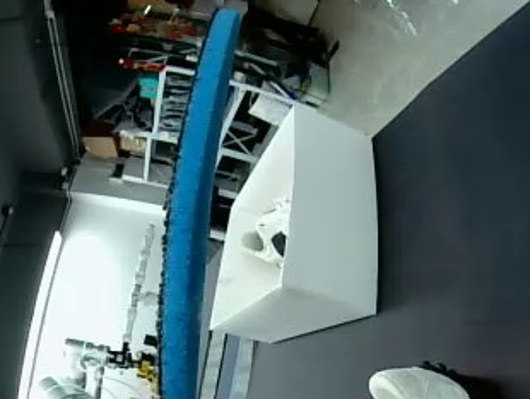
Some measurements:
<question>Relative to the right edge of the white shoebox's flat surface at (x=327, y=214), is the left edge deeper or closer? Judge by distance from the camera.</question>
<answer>Closer</answer>
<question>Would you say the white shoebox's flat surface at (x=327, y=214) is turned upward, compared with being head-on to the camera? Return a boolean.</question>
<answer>True</answer>
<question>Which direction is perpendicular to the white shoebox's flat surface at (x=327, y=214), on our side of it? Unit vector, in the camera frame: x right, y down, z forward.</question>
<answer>[0.41, -0.46, -0.79]</answer>
